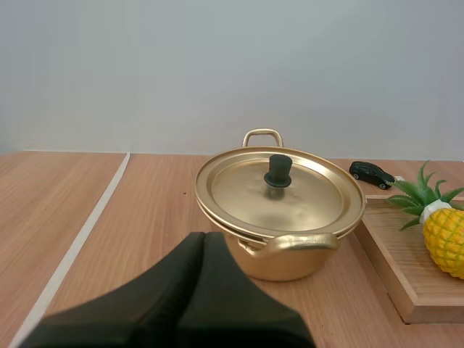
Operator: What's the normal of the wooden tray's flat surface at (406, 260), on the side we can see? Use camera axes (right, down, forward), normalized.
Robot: (0.04, -0.86, -0.51)
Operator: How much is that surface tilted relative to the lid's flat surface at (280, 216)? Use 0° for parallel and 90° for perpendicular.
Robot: 1 degree
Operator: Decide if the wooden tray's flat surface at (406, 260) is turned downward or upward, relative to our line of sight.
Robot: Up
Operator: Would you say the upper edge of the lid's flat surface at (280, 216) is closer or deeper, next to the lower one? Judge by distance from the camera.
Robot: Deeper
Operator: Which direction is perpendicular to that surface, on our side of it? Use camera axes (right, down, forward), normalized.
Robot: (0.04, -0.87, -0.49)
